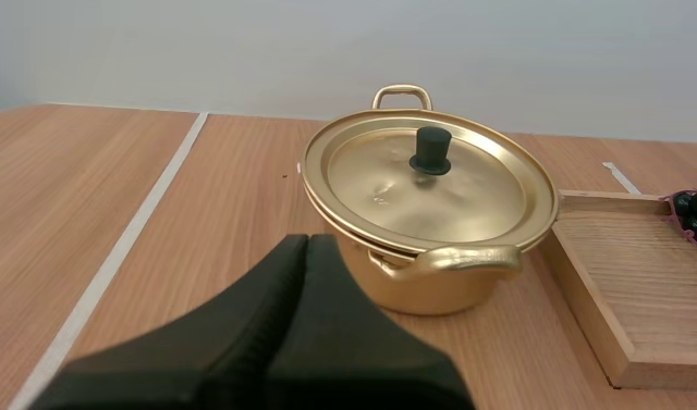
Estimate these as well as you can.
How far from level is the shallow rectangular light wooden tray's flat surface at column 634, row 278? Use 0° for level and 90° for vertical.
0°
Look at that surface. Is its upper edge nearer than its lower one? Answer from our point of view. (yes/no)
No
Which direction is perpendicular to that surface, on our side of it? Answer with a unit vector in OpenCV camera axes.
(0.06, -0.78, -0.63)
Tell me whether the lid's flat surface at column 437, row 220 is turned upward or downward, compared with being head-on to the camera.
Up
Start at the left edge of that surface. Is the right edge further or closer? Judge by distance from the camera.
Further
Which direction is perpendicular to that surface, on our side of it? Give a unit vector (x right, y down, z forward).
(0.07, -0.77, -0.63)
